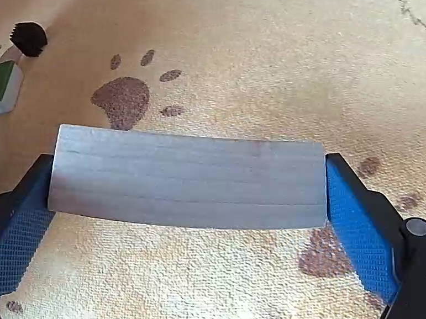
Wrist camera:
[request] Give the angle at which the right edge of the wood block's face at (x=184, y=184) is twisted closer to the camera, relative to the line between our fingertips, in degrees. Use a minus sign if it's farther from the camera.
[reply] -1
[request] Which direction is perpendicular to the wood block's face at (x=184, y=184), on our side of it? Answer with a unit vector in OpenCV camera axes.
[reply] (0.08, -0.17, -0.98)
